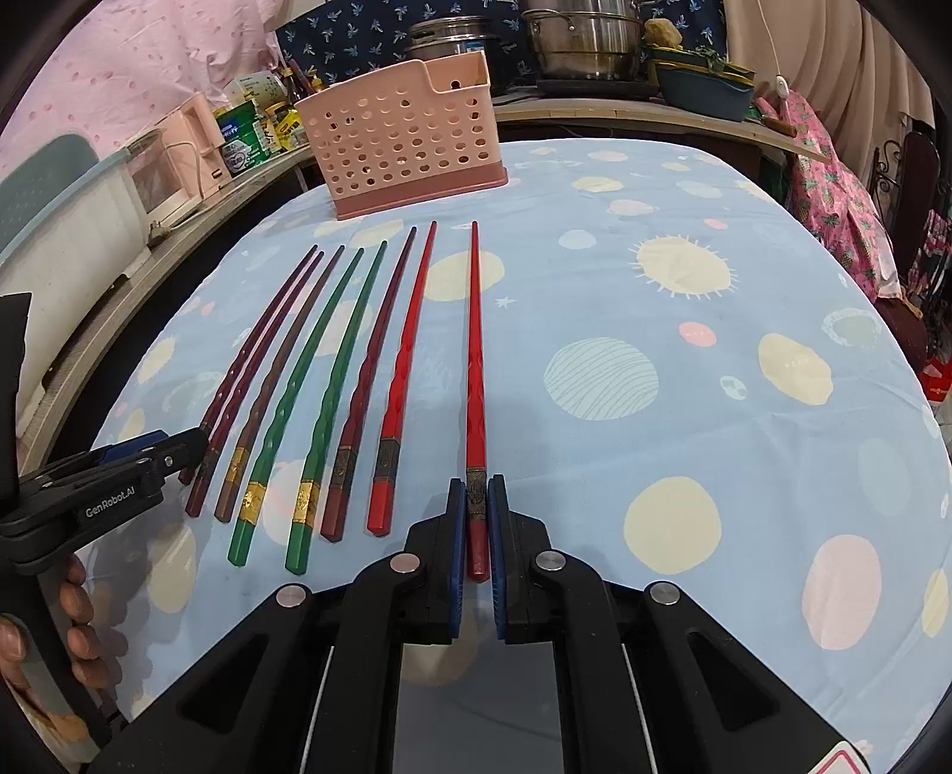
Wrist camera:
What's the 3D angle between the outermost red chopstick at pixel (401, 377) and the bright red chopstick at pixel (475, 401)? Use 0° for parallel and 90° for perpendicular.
1°

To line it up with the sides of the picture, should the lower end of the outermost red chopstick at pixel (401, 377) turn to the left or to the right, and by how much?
turn it right by 10°

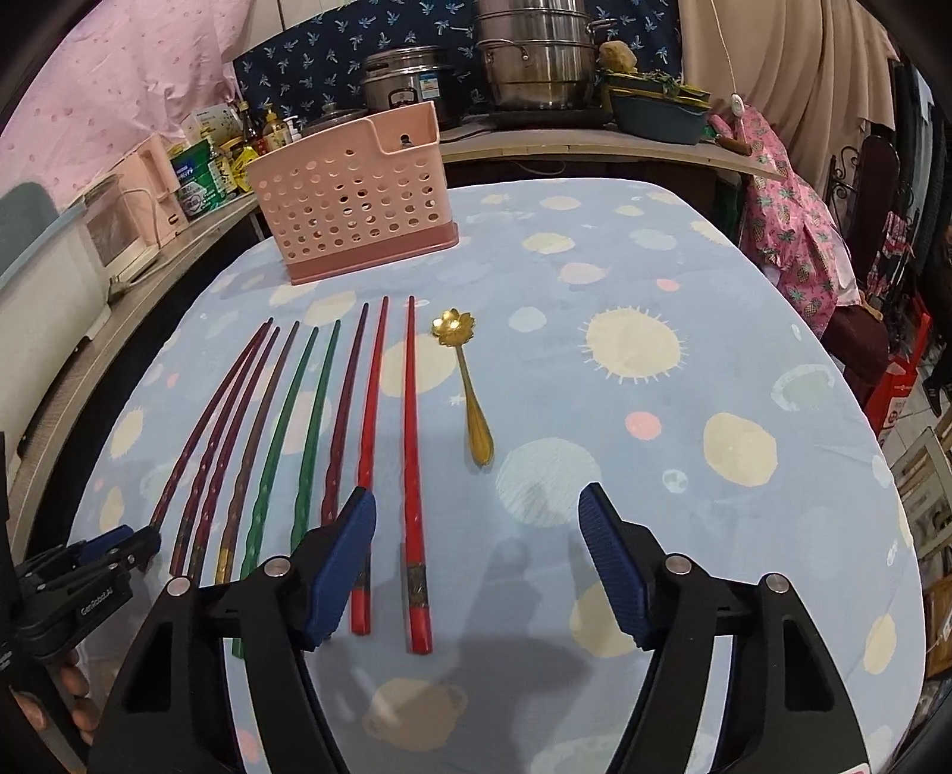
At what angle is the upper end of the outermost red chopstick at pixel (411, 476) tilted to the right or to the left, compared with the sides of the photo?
left by 2°

